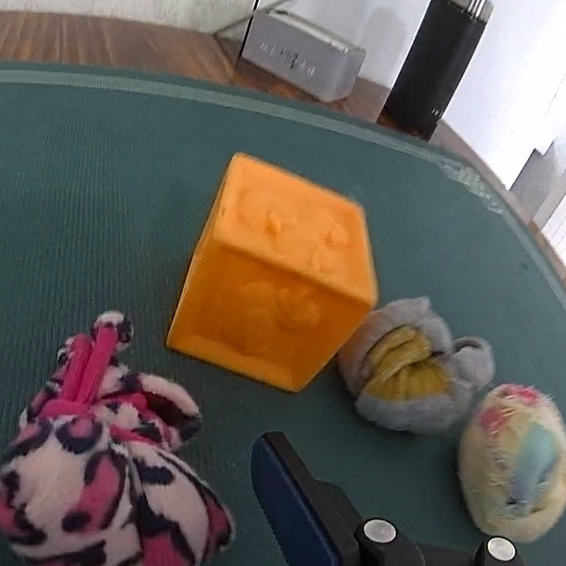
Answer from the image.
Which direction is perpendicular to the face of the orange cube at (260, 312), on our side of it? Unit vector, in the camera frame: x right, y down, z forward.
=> [-0.01, 0.65, -0.76]
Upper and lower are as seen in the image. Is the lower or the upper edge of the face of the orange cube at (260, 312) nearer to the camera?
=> the upper edge
